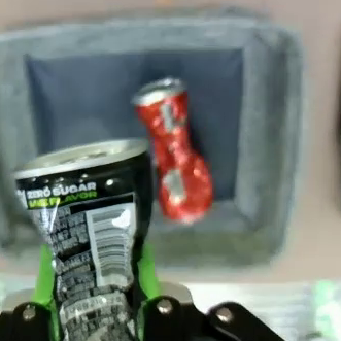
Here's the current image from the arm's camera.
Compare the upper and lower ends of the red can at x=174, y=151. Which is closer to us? upper
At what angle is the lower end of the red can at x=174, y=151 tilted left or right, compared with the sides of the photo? right by 16°
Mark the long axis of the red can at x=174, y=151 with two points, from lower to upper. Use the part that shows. x=192, y=221 and x=153, y=81
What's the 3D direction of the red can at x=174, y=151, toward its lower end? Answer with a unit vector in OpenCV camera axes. [0.25, 0.86, 0.45]
